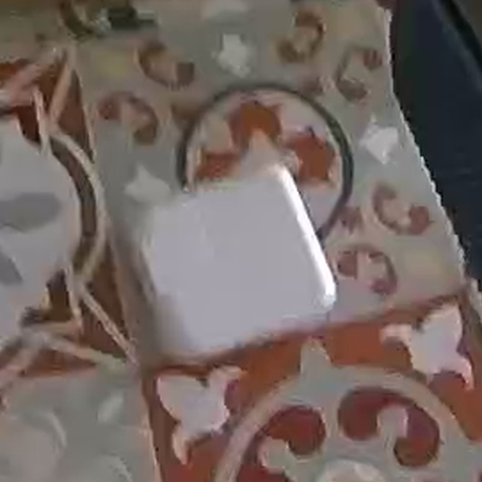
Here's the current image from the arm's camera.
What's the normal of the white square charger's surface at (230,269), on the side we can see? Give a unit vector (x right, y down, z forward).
(0.13, -0.18, -0.98)
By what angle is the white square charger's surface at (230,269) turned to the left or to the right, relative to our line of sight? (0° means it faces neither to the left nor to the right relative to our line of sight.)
7° to the right
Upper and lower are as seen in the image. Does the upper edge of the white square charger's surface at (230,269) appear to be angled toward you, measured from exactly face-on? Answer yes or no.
No
